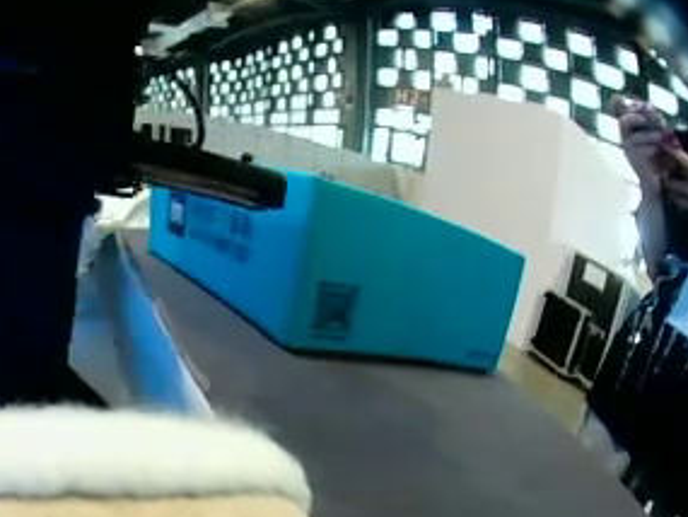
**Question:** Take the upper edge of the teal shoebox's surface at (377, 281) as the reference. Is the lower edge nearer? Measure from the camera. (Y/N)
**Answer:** N

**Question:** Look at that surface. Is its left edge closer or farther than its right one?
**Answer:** closer

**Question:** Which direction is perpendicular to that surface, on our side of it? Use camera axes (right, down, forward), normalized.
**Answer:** [0.59, 0.25, -0.77]

